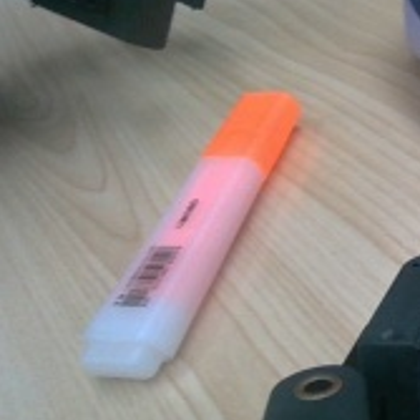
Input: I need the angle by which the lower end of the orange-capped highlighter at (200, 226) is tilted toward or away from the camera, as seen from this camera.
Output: 32° toward the camera
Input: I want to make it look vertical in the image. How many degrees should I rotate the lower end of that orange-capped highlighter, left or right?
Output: turn it 31° right
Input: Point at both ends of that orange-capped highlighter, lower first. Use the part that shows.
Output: (110, 379) and (281, 89)
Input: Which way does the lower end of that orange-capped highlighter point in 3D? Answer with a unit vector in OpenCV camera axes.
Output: [-0.40, 0.75, -0.52]
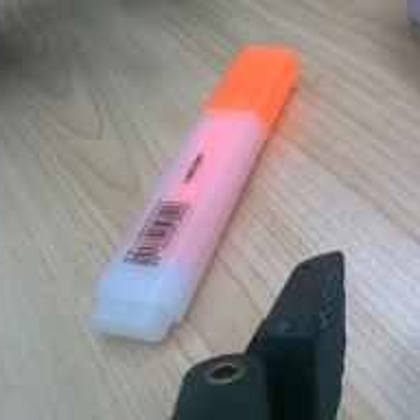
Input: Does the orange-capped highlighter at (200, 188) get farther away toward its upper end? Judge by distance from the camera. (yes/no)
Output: yes
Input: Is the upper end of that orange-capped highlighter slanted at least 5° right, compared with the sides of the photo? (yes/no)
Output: yes
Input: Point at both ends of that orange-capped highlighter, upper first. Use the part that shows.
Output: (277, 43) and (122, 339)
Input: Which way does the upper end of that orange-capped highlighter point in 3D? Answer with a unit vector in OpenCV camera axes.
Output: [0.37, -0.78, 0.50]
